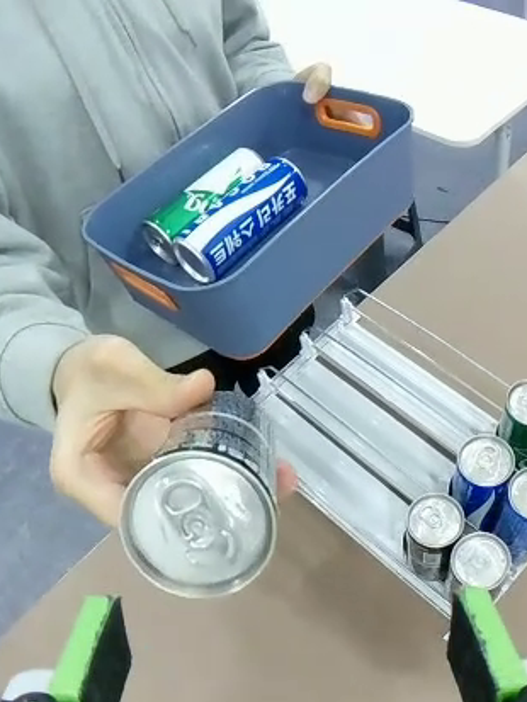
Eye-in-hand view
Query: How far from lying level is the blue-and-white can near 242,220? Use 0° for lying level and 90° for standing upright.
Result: 1°
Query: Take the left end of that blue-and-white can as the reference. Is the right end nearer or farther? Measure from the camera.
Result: farther
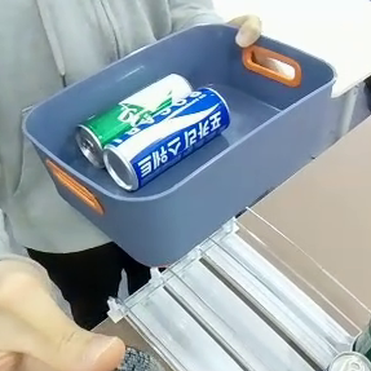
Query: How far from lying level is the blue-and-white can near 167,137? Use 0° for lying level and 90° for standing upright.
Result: 1°
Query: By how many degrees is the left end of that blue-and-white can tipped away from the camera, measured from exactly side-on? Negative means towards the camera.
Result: -28
